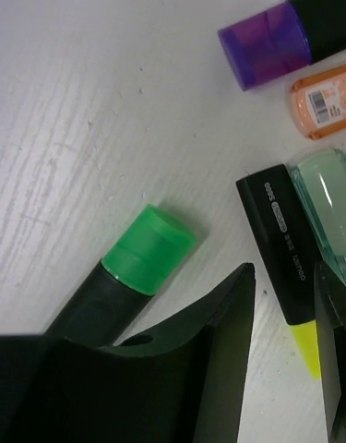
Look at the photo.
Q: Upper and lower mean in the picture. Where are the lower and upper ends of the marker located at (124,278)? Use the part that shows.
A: (67,348) and (174,217)
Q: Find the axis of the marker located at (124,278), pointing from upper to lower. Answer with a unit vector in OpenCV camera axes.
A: (-0.60, 0.77, 0.21)
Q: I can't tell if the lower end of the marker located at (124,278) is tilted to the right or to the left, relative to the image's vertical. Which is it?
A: To the left
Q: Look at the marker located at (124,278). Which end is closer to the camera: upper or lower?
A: The upper end
